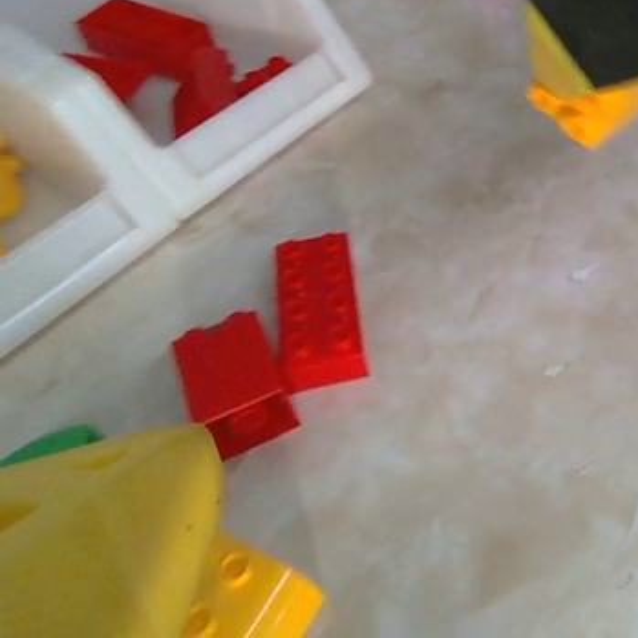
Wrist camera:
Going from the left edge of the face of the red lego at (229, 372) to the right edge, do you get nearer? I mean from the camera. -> yes
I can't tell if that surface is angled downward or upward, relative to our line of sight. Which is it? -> up
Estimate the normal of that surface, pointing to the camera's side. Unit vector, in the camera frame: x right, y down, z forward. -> (-0.19, -0.55, -0.81)
